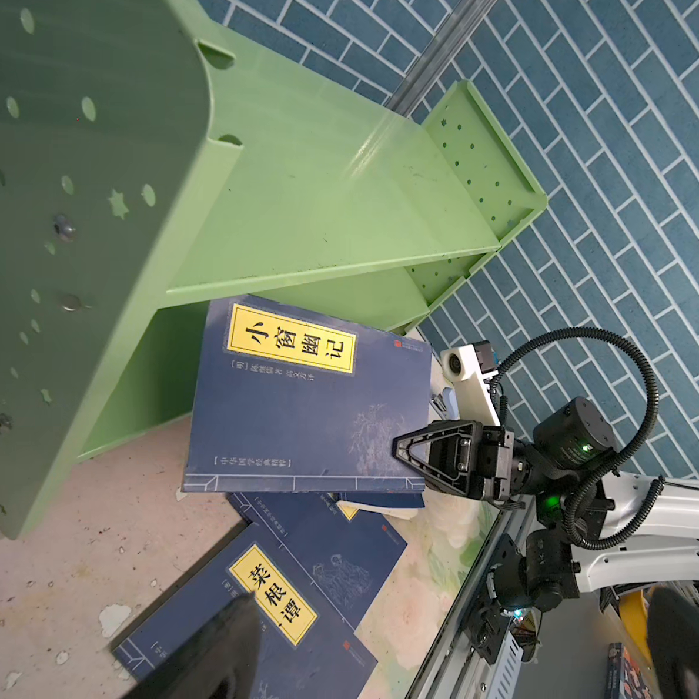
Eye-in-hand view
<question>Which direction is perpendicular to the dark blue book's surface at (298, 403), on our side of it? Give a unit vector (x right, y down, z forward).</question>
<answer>[0.45, -0.18, -0.87]</answer>
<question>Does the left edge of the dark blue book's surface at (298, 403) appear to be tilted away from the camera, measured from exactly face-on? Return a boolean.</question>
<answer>False</answer>
